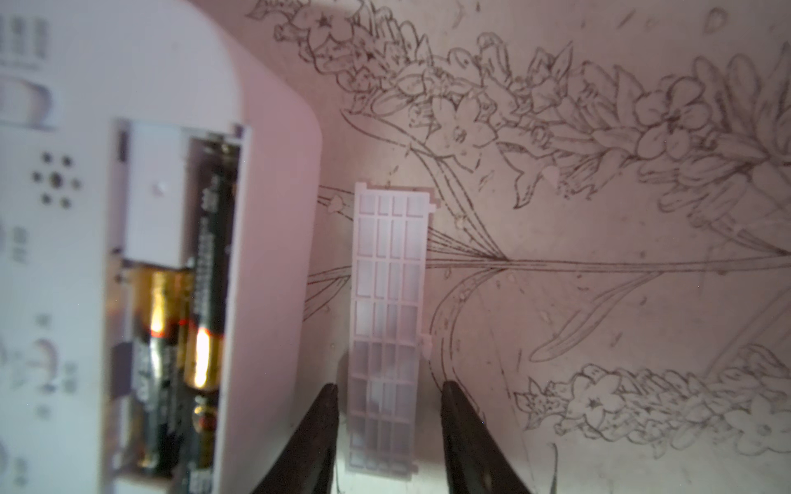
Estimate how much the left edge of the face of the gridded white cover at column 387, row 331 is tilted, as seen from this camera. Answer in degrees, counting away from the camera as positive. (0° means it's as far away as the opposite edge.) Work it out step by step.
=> Normal (right, down, forward): [-0.06, 0.11, -0.99]
Result: 5
